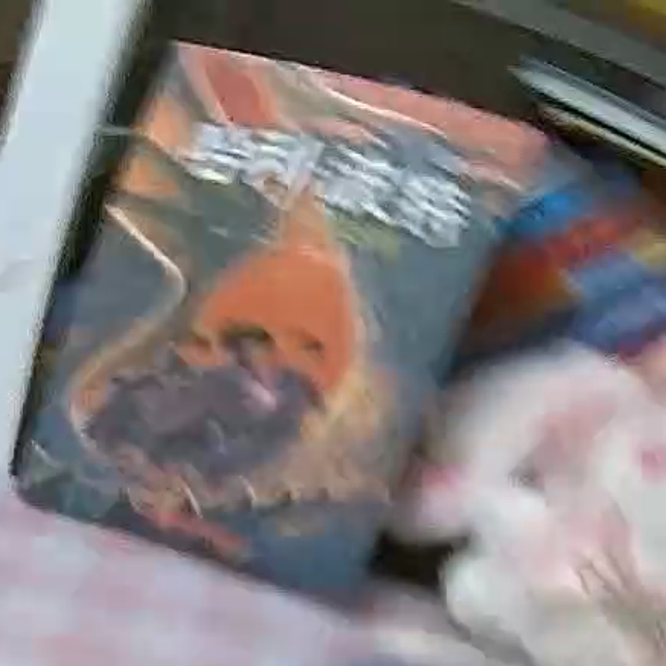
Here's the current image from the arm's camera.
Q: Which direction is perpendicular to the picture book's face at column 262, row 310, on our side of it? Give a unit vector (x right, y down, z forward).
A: (-0.17, -0.13, -0.98)
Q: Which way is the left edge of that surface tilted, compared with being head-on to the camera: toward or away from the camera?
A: Away.
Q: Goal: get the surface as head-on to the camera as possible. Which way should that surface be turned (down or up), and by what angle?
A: Turn it 9° down.
